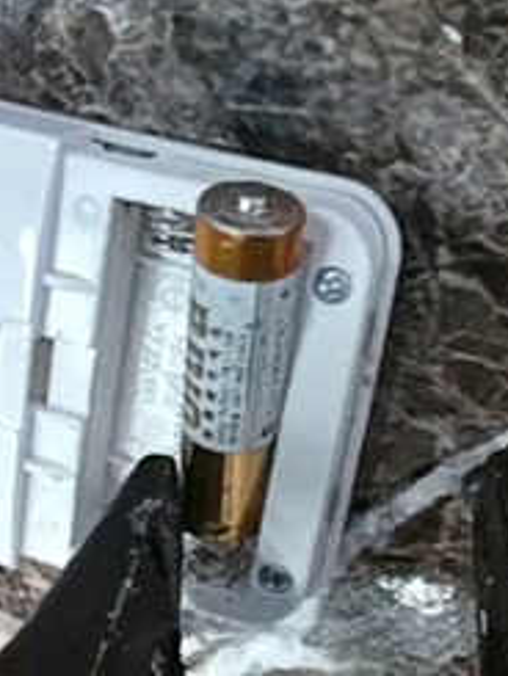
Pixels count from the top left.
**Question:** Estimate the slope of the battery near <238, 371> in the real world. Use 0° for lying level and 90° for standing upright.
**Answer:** 12 degrees

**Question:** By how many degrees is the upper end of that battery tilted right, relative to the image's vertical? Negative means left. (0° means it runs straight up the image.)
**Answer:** 5

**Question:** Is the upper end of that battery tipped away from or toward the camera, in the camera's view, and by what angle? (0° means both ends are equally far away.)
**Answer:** toward the camera by 37 degrees

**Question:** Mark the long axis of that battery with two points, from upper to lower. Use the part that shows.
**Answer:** <255, 182> and <222, 561>

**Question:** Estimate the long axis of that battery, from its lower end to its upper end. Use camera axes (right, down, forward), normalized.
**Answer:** (0.08, -0.83, -0.55)

